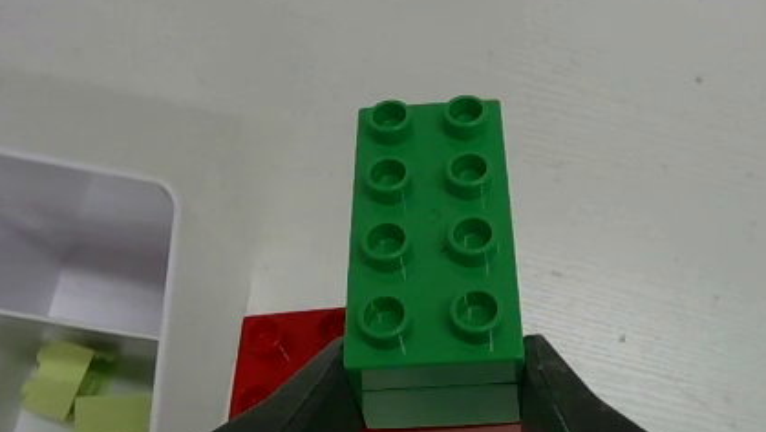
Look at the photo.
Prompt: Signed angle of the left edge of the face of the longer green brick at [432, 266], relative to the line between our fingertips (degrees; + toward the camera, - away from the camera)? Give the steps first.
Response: Normal (right, down, forward): [-0.13, -0.52, -0.84]
Line between the fingertips: [0.99, -0.02, -0.12]
Result: -1

